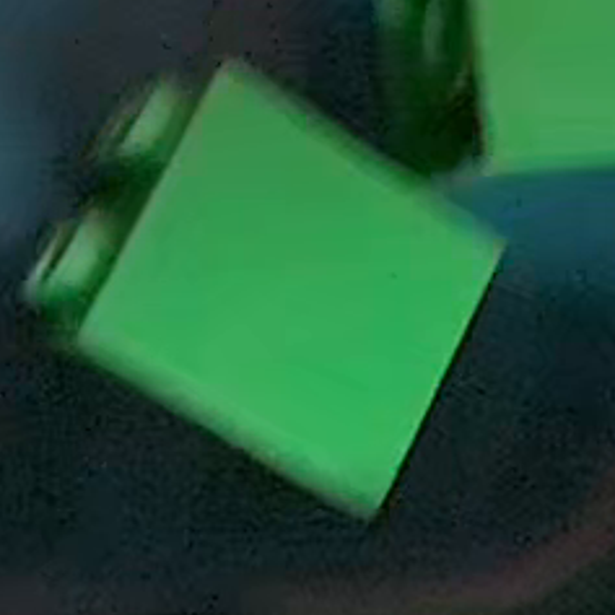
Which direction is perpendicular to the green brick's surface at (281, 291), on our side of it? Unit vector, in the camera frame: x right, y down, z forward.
x=0.29, y=0.00, z=-0.96
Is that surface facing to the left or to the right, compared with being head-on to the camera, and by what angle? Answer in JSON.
{"direction": "right", "degrees": 16}
